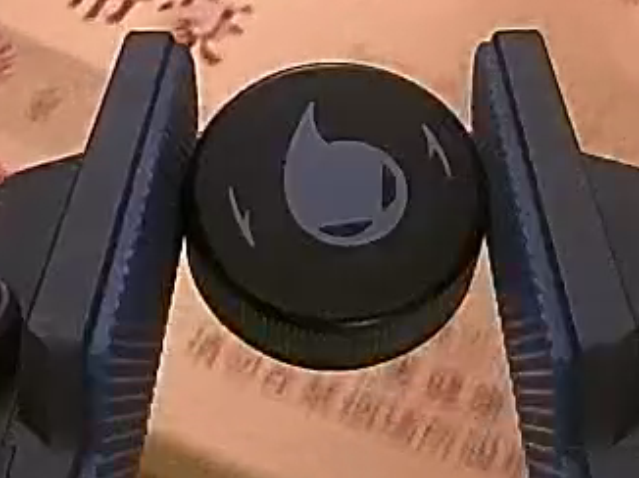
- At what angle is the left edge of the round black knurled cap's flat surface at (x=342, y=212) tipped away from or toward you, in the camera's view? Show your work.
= Normal (right, down, forward): (0.00, -0.22, -0.98)
Result: 1° toward
